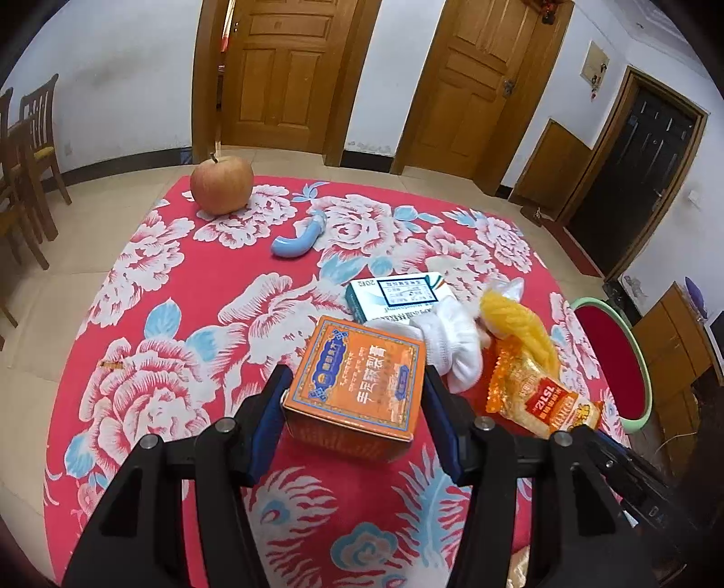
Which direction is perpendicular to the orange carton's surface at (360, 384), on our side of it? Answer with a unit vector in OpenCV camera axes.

[0.15, -0.61, -0.78]

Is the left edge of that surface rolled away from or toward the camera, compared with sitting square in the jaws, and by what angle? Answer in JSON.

{"direction": "toward", "degrees": 7}

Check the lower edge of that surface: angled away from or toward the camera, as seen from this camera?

Toward.

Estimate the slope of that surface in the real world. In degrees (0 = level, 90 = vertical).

6 degrees.

